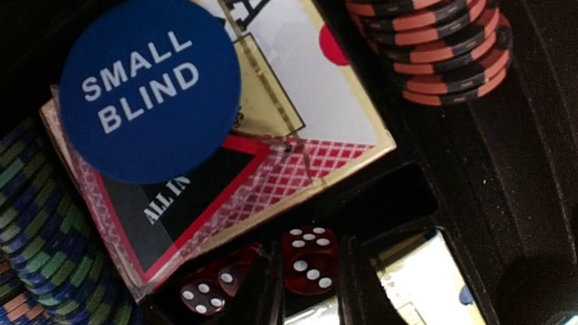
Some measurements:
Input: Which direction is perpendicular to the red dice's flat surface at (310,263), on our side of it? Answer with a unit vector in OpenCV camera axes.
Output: x=0.03, y=0.08, z=-1.00
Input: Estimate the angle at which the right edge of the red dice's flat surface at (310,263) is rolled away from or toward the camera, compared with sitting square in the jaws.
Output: 6° away from the camera.
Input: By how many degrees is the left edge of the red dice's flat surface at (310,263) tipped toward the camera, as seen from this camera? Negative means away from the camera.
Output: 6
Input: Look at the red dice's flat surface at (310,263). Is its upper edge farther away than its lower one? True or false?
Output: False.
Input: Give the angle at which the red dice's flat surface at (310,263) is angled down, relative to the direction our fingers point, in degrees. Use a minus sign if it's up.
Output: -34
